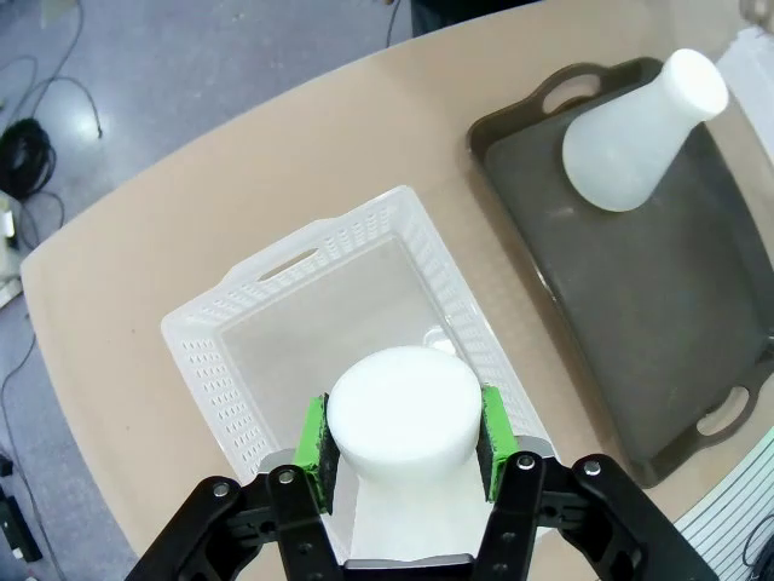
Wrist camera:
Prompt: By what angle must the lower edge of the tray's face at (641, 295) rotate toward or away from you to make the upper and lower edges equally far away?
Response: Turn it 6 degrees away from me

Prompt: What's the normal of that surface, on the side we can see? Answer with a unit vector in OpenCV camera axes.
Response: [0.03, -0.10, -0.99]

